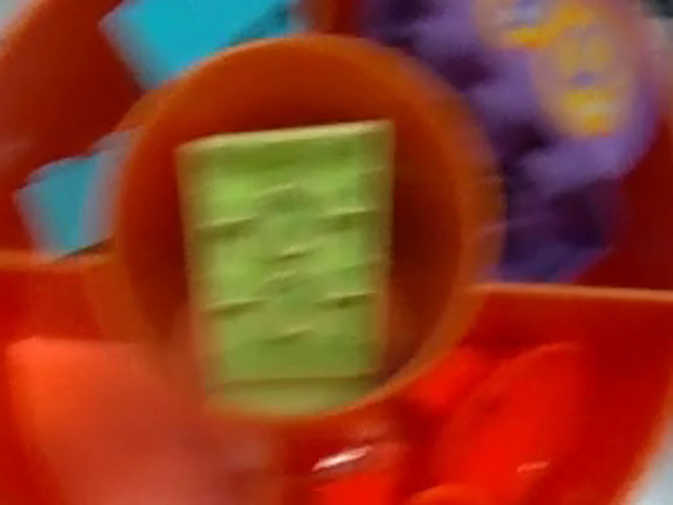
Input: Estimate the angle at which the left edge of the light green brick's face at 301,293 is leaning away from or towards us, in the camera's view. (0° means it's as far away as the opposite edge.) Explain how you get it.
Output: Normal (right, down, forward): x=0.05, y=0.22, z=-0.97
Result: Towards us by 1 deg
